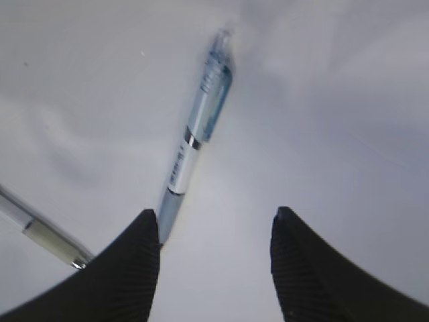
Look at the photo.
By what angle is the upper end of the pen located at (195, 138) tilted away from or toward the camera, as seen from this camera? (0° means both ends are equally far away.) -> 24 deg toward
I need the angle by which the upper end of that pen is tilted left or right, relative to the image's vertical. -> 20 deg right
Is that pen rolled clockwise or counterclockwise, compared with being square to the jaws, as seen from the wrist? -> clockwise
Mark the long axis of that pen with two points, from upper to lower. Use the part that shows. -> (232, 32) and (157, 243)
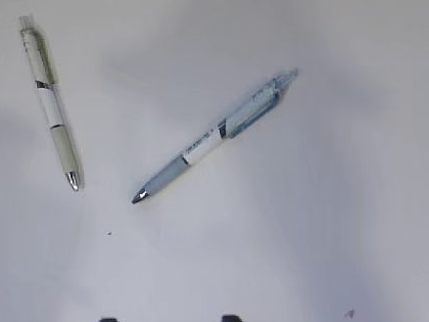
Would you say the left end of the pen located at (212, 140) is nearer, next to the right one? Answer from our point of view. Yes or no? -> no
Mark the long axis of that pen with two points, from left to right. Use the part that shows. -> (131, 202) and (299, 72)
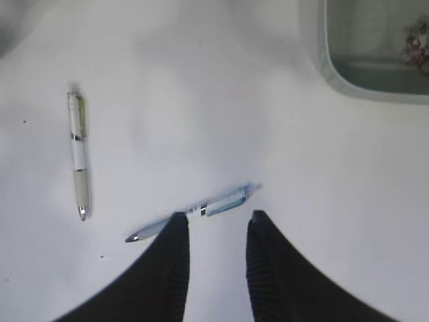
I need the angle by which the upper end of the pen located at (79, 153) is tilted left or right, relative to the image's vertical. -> 4 deg left
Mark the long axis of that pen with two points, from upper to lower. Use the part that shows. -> (74, 86) and (83, 220)
